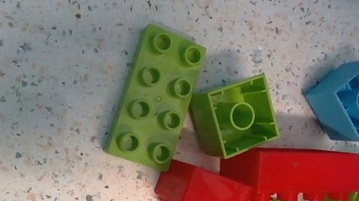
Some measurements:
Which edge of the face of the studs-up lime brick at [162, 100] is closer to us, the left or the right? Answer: left
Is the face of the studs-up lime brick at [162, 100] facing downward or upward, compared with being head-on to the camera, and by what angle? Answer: up by 4°
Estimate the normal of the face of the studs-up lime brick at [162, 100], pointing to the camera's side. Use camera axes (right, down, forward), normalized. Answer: [0.41, -0.06, -0.91]
